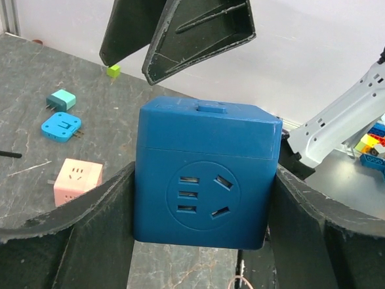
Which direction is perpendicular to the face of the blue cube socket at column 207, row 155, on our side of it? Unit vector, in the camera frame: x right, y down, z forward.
(-0.04, 0.19, -0.98)

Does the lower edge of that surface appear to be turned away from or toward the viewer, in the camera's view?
Away from the viewer

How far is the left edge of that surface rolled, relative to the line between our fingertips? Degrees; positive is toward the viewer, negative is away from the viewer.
0

